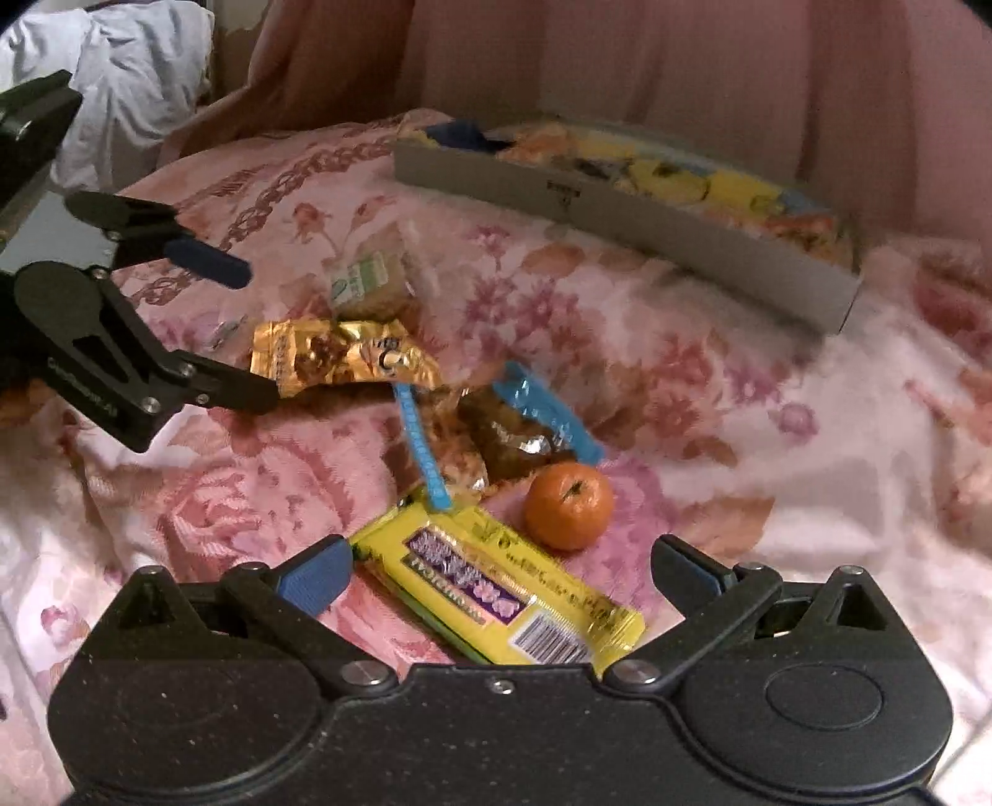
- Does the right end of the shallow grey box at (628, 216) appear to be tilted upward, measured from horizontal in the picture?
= no
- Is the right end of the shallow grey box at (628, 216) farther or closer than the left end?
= closer
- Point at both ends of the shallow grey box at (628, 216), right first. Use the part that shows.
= (848, 315) and (392, 159)
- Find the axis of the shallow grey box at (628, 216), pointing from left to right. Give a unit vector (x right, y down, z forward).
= (0.79, 0.44, -0.42)
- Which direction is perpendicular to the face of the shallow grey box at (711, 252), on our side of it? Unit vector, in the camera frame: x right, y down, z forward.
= (-0.61, 0.55, -0.57)
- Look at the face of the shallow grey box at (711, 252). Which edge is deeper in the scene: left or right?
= left
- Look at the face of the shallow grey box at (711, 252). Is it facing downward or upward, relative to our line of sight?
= down
